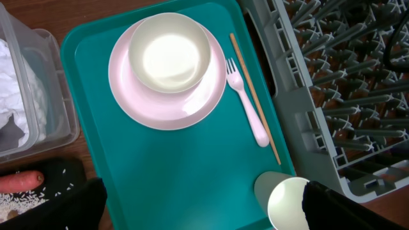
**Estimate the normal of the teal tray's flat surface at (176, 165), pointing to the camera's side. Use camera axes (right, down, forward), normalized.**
(0.07, -0.01, -1.00)

